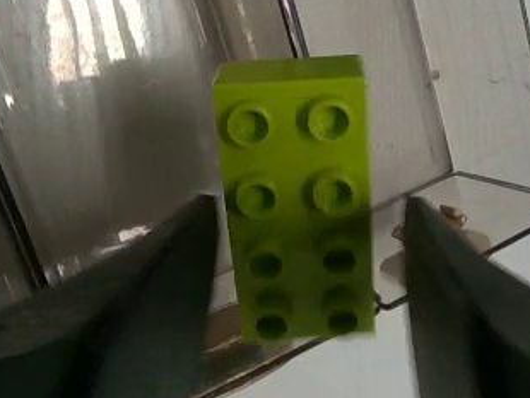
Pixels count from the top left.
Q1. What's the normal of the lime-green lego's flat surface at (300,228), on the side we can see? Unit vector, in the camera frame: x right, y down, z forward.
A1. [-0.03, 0.42, -0.91]

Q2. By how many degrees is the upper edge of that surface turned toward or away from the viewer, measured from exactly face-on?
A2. 27° toward

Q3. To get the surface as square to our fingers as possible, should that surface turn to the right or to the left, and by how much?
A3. Turn it 5° left

